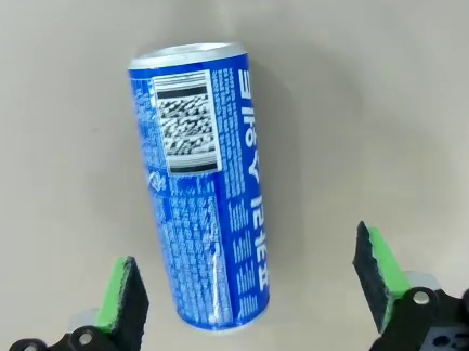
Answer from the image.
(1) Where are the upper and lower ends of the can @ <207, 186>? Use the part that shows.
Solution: <189, 44> and <228, 329>
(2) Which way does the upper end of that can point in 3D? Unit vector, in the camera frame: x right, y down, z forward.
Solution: [-0.10, -0.93, -0.35]
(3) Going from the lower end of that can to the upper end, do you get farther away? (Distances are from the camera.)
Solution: No.
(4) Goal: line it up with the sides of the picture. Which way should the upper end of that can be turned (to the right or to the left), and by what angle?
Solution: Turn it 8° to the right.
